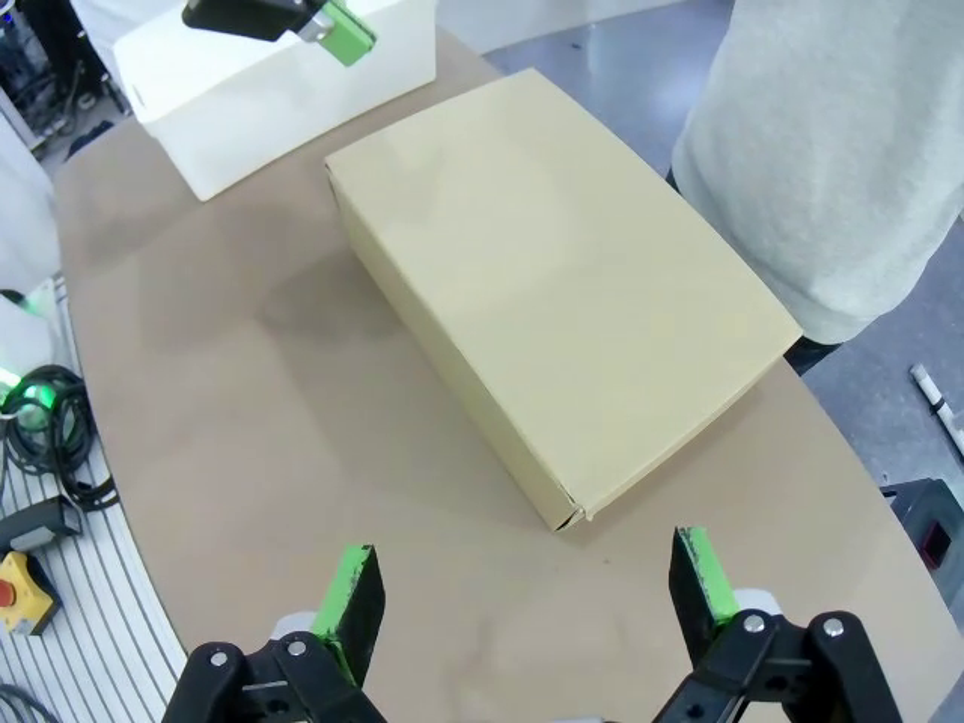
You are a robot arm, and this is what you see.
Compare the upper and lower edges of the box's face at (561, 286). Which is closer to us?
Lower
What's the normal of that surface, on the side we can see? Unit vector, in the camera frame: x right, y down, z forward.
(-0.01, -0.39, -0.92)
